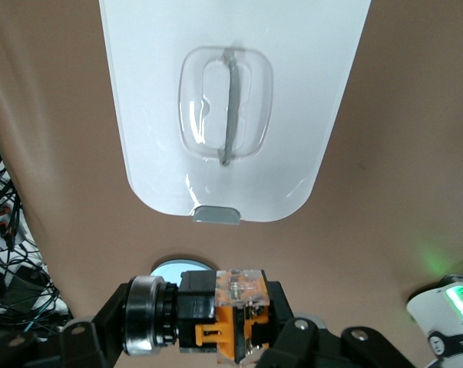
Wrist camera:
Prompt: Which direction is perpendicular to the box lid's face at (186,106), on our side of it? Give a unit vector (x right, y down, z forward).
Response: (-0.01, 0.60, -0.80)

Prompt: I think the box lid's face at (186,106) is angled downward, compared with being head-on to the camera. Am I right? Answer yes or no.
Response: yes

